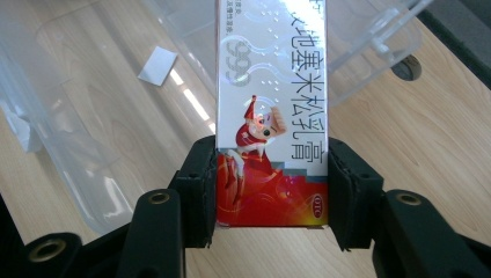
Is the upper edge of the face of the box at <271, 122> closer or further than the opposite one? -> Further.
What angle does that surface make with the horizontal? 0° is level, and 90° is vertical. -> 14°.
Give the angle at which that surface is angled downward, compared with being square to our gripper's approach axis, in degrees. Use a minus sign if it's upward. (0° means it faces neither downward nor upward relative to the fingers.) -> -22
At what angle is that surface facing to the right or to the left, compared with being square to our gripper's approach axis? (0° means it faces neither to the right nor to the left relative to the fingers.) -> 1° to the left.
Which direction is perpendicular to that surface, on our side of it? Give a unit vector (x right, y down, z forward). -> [-0.01, -0.09, -1.00]
